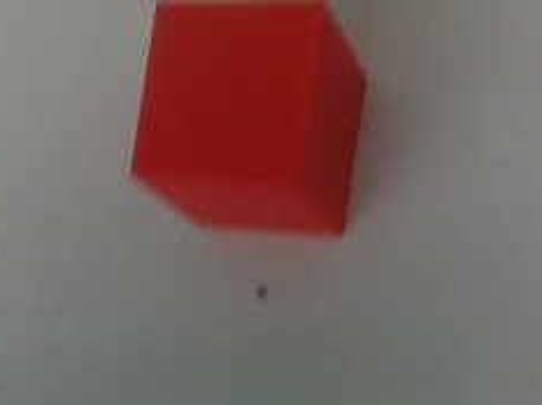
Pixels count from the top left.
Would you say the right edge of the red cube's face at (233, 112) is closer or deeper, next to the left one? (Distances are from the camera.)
Closer
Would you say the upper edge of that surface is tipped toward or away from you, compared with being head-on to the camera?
Away from me
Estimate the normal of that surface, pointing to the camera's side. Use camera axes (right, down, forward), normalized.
x=-0.29, y=-0.29, z=-0.91
